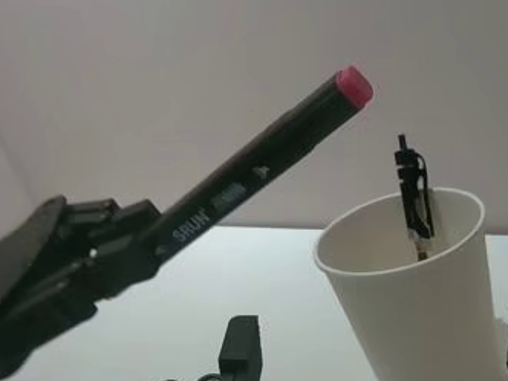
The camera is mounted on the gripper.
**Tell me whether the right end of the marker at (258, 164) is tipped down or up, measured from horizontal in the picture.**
Up.

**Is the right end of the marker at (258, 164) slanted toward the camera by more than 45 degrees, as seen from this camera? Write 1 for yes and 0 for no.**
0

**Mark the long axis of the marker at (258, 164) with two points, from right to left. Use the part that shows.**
(365, 78) and (148, 253)

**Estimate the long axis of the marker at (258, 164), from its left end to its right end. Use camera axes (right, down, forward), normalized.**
[0.66, -0.52, -0.53]

